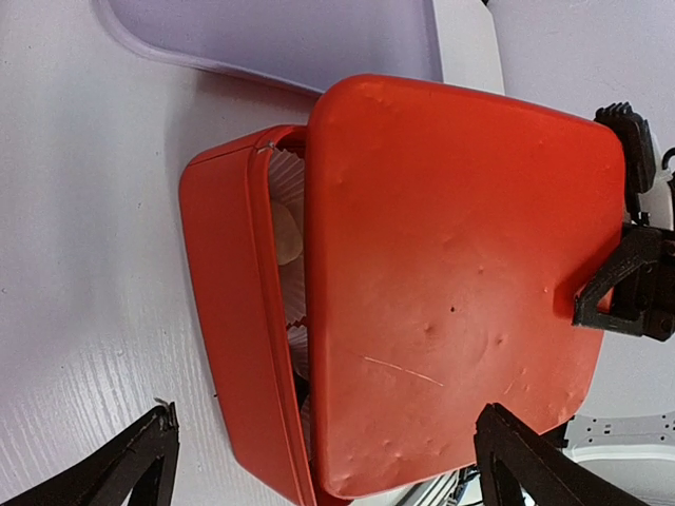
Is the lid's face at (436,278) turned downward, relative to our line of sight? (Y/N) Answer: Y
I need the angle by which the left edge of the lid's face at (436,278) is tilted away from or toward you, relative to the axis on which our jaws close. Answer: Toward by 15 deg.
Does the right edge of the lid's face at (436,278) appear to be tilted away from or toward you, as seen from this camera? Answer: Away.
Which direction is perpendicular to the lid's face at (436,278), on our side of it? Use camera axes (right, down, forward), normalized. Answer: (0.27, 0.17, -0.95)
